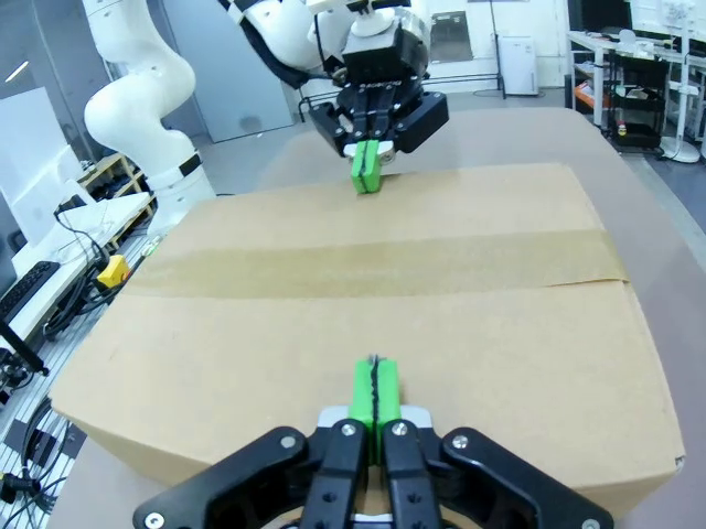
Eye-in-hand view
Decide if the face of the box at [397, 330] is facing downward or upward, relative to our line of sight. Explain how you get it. Normal (right, down, forward): (-0.22, -0.77, -0.60)
Result: Up.
